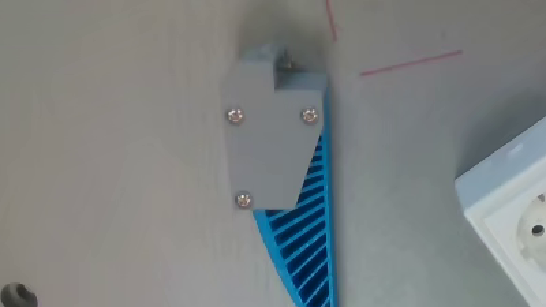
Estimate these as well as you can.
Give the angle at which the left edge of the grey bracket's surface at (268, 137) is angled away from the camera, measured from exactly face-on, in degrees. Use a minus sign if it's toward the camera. 6
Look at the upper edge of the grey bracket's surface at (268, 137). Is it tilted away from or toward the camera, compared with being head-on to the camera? Toward
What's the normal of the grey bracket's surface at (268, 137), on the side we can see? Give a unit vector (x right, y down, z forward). [-0.10, 0.25, -0.96]
